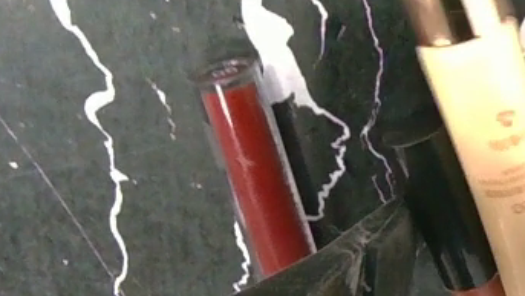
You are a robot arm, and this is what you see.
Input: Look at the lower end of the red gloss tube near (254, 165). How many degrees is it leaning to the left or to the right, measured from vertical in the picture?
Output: 16° right.
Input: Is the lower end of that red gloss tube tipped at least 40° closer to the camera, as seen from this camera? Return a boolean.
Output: False
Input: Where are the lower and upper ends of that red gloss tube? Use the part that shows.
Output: (285, 270) and (223, 59)
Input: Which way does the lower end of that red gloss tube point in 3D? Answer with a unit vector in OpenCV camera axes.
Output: [0.25, 0.91, 0.32]
